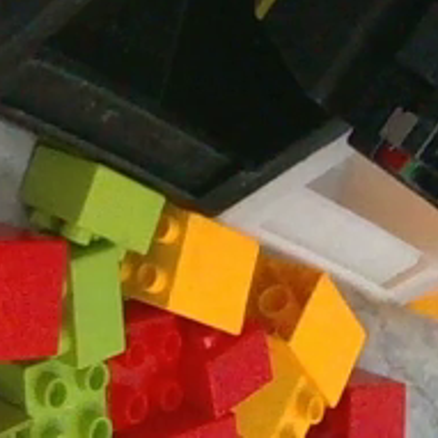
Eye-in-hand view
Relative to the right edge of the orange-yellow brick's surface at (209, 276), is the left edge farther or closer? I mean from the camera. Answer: closer
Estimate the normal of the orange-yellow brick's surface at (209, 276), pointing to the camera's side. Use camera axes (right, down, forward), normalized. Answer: x=0.76, y=0.14, z=-0.64
